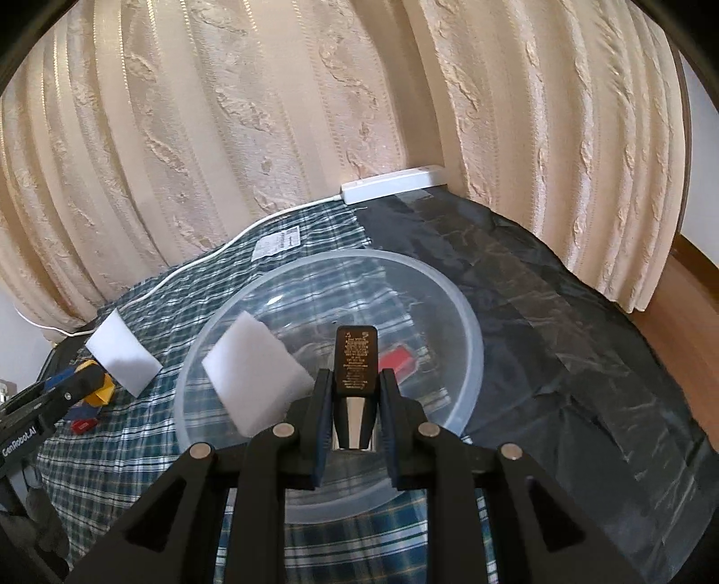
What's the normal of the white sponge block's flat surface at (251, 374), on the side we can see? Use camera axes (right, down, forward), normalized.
x=-0.36, y=-0.58, z=-0.73
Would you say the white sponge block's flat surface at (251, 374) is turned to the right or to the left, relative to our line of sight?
Left
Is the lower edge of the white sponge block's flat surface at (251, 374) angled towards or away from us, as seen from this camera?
Towards
